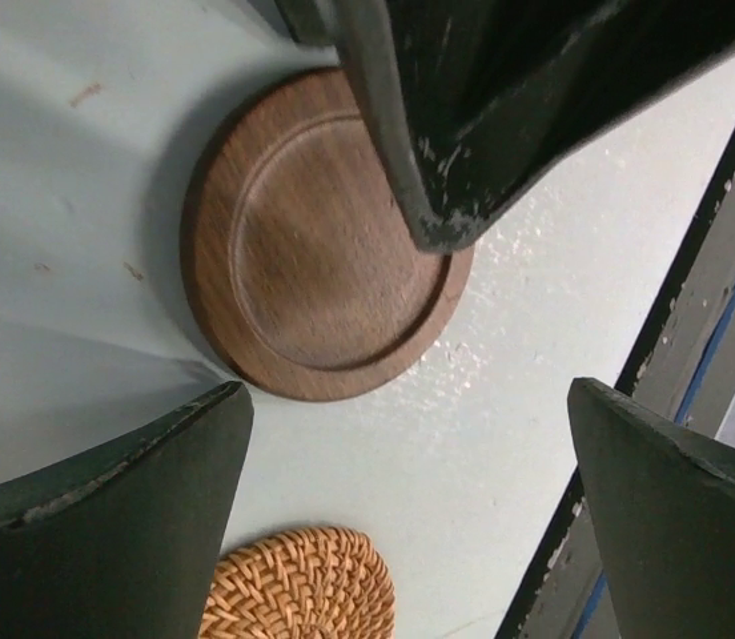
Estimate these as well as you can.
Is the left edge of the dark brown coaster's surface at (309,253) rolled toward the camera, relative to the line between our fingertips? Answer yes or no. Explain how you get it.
Normal (right, down, forward): [0.54, 0.28, -0.79]
Line between the fingertips: [1.00, -0.01, -0.08]
Result: Yes.
